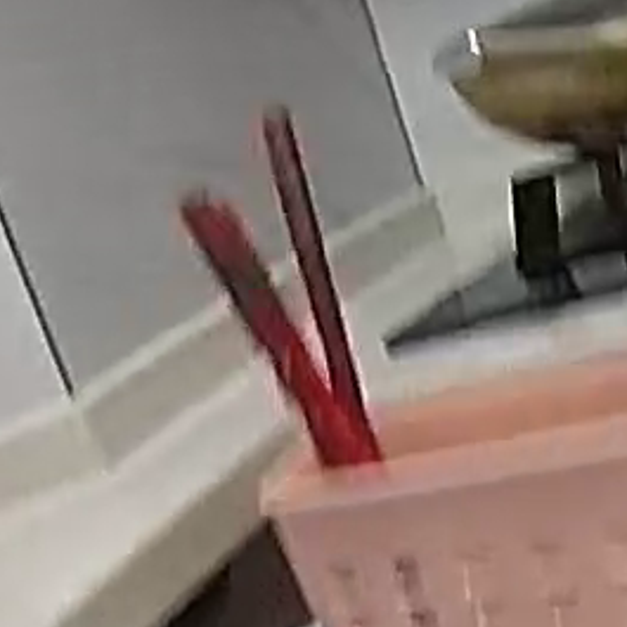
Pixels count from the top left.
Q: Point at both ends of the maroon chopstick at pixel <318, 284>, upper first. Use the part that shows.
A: <274, 108> and <366, 461>
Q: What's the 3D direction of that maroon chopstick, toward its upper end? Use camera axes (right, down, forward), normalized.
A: [-0.27, -0.92, 0.28]
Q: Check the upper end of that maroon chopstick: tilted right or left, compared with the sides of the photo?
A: Left
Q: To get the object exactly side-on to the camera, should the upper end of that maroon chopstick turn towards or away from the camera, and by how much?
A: Turn it towards the camera by 18°
